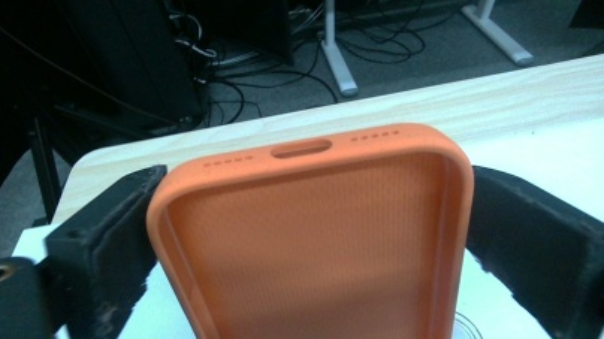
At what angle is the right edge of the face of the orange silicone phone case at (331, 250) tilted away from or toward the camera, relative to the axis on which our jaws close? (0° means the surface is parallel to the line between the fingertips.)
away from the camera by 4 degrees
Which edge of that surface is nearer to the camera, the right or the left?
the left edge
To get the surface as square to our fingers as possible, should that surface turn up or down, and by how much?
turn it up by 10 degrees
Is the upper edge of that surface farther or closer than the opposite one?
closer
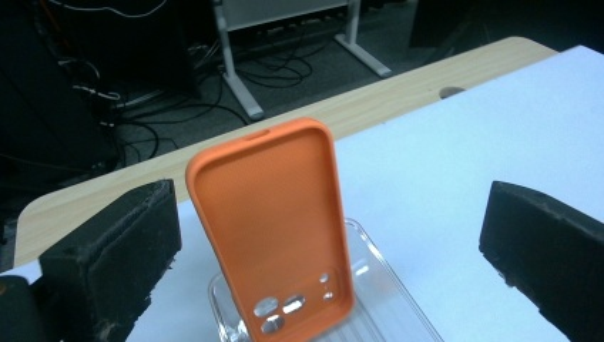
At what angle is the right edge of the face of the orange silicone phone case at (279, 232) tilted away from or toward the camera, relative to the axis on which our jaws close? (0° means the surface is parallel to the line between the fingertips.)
away from the camera by 24 degrees
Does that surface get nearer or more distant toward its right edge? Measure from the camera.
more distant
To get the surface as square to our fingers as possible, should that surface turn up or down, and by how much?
turn it up by 9 degrees
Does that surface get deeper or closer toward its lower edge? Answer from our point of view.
deeper
